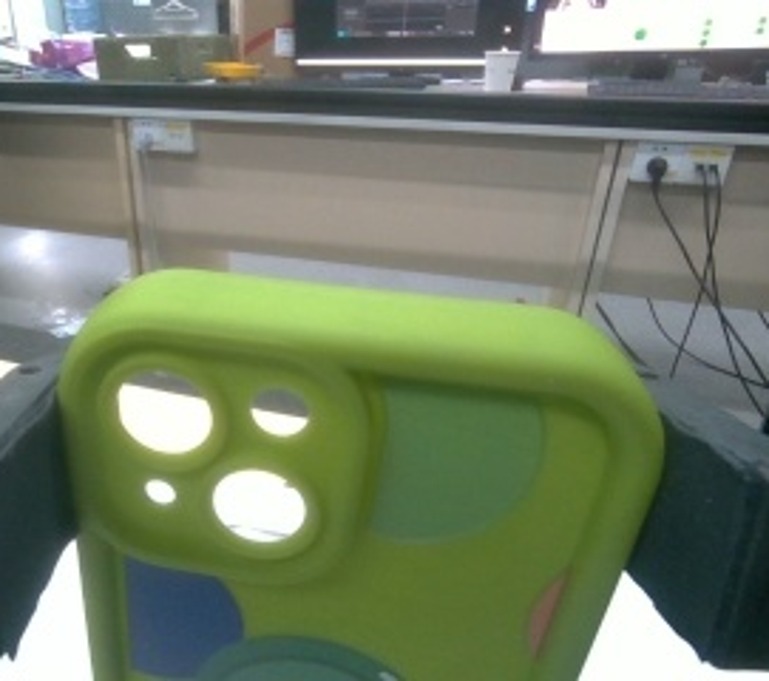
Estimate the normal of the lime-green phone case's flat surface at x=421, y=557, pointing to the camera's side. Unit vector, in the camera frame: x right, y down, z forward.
x=0.05, y=0.32, z=-0.95

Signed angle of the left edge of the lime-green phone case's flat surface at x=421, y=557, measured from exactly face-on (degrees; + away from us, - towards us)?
-6

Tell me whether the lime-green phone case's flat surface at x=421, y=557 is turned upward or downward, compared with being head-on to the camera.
Downward

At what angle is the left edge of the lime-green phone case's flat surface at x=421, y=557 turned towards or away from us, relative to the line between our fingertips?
7° away from us

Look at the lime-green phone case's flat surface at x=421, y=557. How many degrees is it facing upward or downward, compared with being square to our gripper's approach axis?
2° downward

